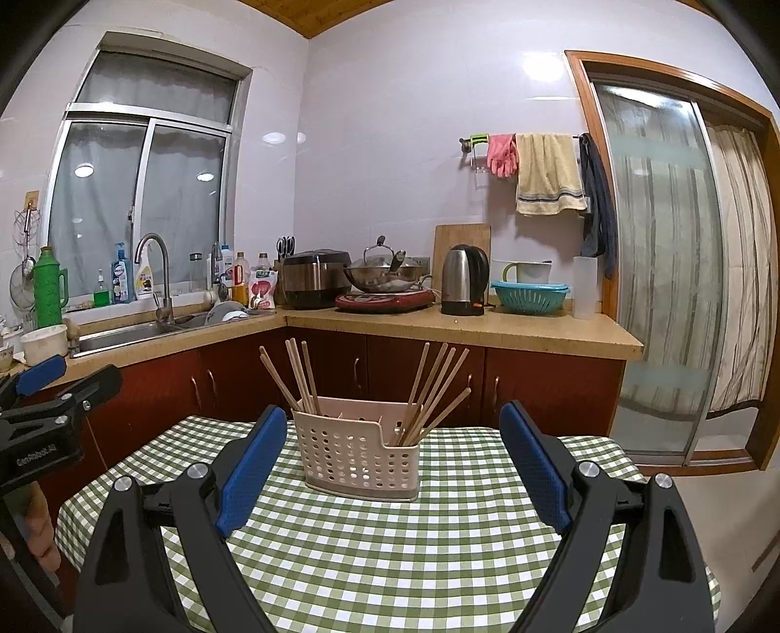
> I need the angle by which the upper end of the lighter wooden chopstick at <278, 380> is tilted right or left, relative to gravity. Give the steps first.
Ends: upper <258, 347>; lower <298, 412>
Axis, lower to upper (right, down, forward): (-0.34, -0.87, -0.35)
Up: (-0.02, -0.99, -0.15)
Result: left by 23 deg
